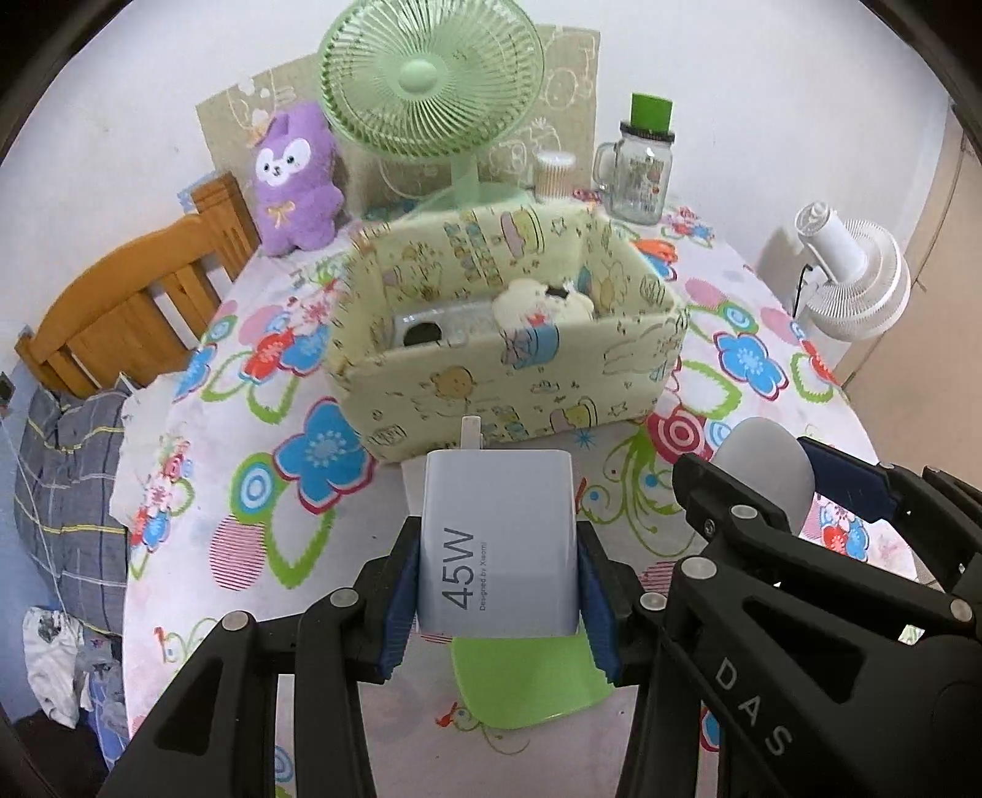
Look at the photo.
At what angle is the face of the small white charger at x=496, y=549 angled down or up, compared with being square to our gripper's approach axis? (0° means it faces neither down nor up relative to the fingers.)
42 degrees up
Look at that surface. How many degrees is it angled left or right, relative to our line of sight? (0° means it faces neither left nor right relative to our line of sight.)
3 degrees left
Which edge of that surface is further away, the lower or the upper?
upper
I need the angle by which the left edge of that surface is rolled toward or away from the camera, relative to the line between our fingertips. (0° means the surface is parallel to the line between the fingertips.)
4 degrees away
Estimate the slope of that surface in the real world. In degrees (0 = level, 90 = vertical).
6 degrees
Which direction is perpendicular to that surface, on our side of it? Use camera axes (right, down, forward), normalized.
[-0.07, -0.53, -0.85]
